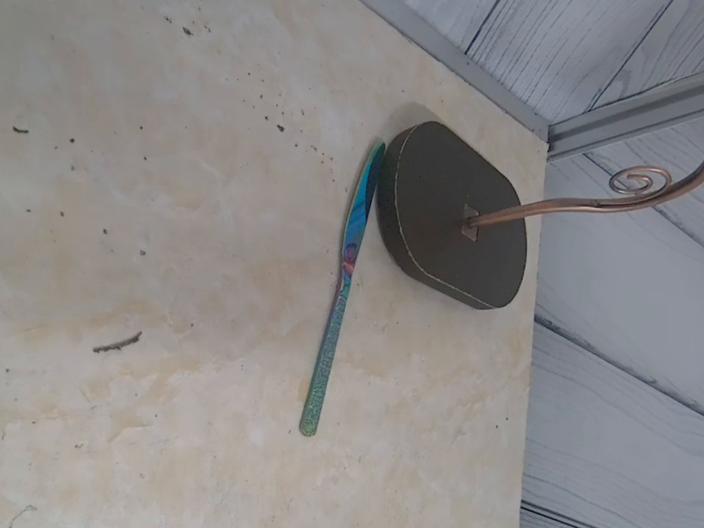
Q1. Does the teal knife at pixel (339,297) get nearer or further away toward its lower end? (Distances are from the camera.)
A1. nearer

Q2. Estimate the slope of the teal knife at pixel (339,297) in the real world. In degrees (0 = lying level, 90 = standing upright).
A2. 1 deg

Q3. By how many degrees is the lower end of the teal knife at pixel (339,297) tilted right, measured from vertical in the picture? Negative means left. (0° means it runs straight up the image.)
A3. -13

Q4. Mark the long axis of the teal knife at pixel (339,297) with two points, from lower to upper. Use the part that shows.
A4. (307,435) and (377,141)

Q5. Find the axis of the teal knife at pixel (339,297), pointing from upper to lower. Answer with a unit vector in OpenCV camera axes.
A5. (-0.21, 0.90, -0.37)

